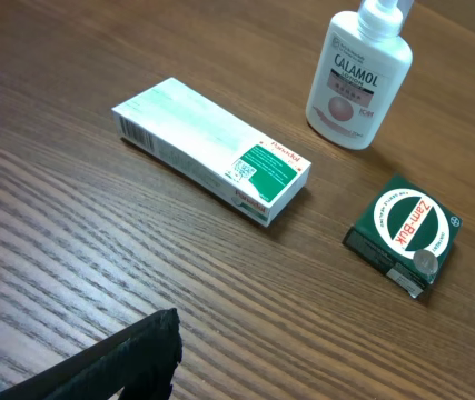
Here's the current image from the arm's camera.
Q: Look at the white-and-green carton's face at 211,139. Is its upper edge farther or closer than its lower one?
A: Farther.
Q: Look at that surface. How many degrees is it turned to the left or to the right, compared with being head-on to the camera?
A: 0°.
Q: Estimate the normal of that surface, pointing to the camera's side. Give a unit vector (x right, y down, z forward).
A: x=0.03, y=-0.59, z=-0.81
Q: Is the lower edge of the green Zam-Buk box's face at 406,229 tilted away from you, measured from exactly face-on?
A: No.
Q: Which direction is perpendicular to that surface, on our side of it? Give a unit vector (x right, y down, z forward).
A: x=0.01, y=-0.53, z=-0.85
